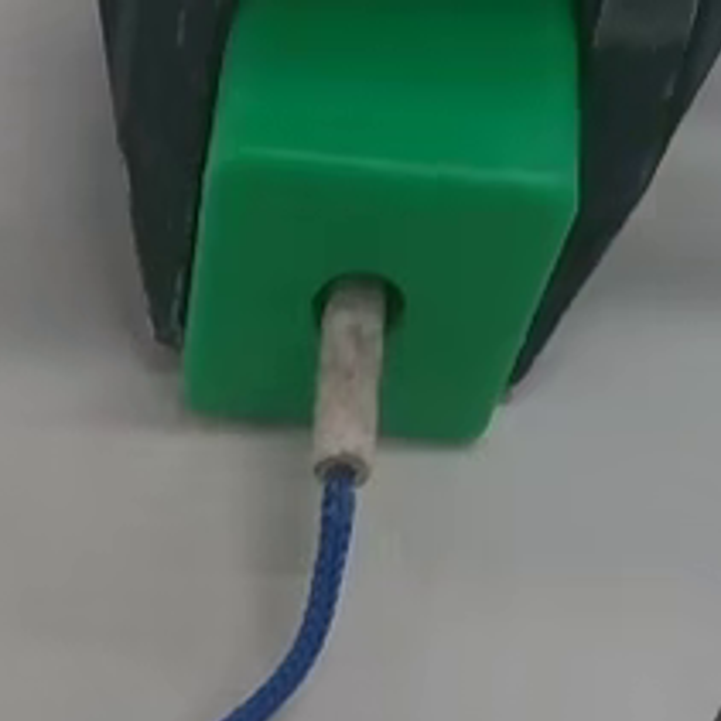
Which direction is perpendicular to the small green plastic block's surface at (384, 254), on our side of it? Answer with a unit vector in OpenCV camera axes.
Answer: [-0.03, 0.69, -0.72]
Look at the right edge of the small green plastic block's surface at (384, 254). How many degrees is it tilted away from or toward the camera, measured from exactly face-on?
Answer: toward the camera by 1°
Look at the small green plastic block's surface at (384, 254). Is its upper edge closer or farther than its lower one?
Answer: closer
